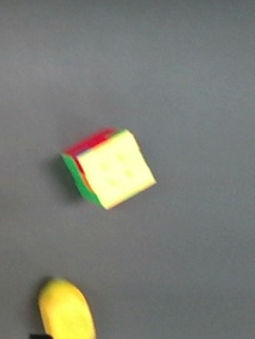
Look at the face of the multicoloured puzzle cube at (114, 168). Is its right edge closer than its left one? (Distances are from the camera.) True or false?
False
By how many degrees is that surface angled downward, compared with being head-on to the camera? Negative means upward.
8
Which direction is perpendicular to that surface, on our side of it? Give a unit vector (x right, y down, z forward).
[0.40, 0.13, -0.91]
